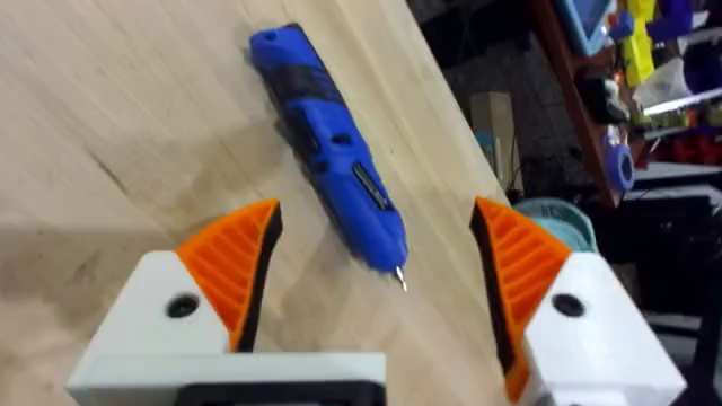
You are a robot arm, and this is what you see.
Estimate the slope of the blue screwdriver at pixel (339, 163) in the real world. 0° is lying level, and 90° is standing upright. 5°.
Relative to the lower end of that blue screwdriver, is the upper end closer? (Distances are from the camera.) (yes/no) Yes.
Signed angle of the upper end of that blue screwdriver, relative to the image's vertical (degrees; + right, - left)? -28
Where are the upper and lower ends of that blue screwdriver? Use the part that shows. (267, 27) and (407, 289)
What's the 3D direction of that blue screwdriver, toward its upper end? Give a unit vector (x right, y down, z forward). [-0.43, -0.81, -0.39]
